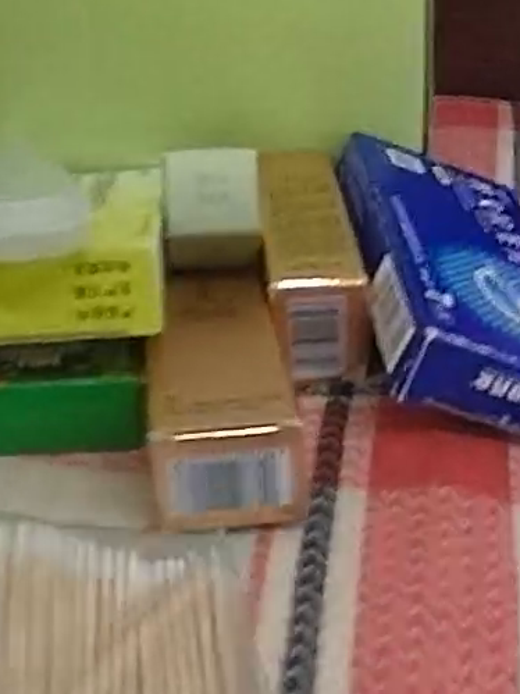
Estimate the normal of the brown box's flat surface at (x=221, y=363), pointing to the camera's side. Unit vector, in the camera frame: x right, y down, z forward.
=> [0.01, -0.87, -0.49]
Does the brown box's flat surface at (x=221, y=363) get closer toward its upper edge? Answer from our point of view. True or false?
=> false
